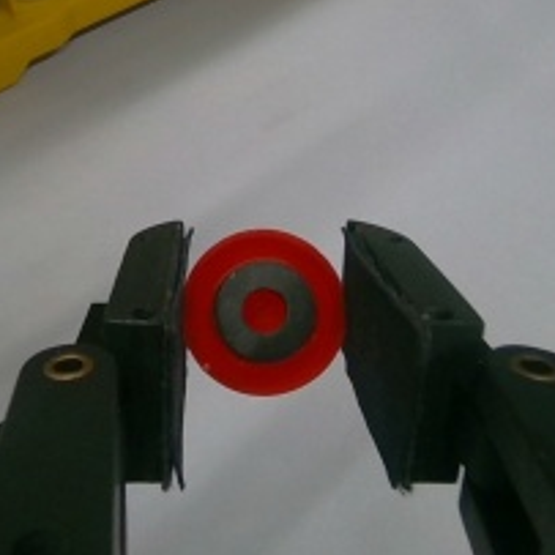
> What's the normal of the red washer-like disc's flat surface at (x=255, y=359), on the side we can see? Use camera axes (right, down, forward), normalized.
(0.09, 0.01, -1.00)
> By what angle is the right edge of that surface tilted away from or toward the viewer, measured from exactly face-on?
Away from the viewer by 3 degrees.
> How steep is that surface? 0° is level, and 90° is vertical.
31 degrees.
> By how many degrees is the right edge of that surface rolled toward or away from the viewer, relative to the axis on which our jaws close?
Toward the viewer by 2 degrees.
